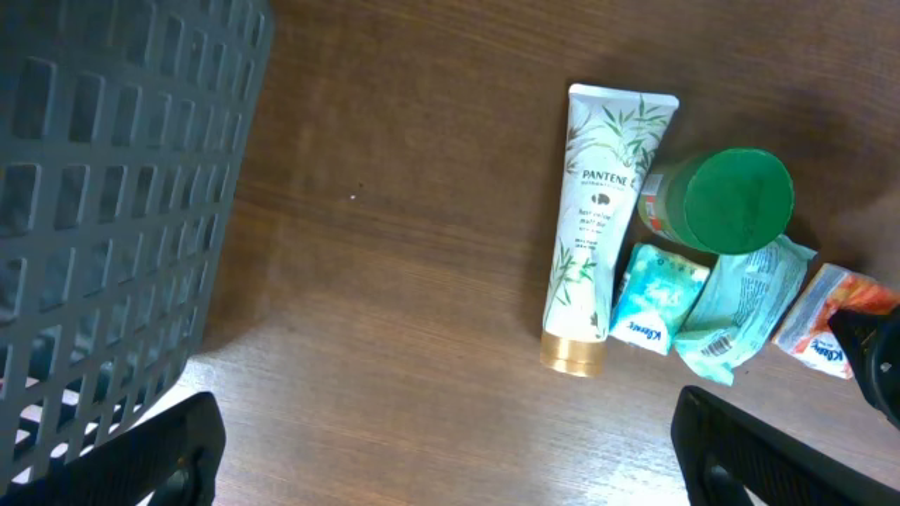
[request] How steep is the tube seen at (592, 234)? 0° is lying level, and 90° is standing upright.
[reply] 6 degrees
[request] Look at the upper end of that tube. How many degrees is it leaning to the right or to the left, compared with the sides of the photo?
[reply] 12 degrees to the right
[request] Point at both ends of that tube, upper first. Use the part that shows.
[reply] (623, 89) and (563, 372)
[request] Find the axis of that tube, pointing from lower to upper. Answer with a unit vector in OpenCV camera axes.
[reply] [0.19, -0.98, -0.05]
